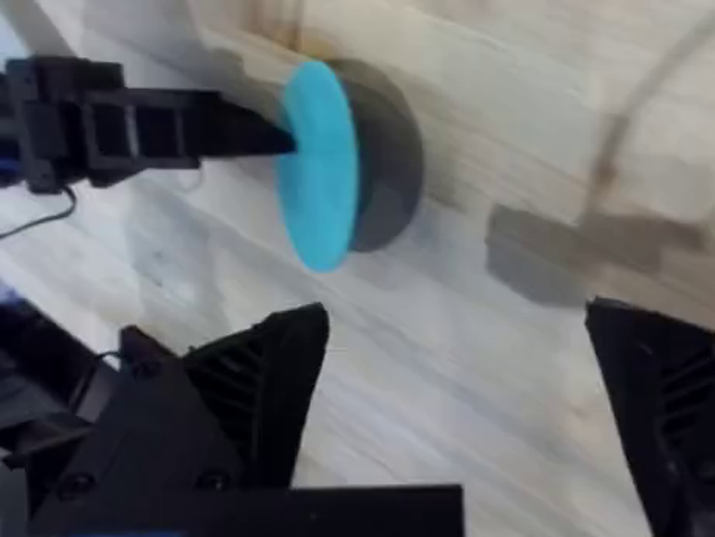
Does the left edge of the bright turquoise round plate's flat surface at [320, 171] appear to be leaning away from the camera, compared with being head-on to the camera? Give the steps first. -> Normal (right, down, forward): x=-0.88, y=0.13, z=-0.46
Result: yes
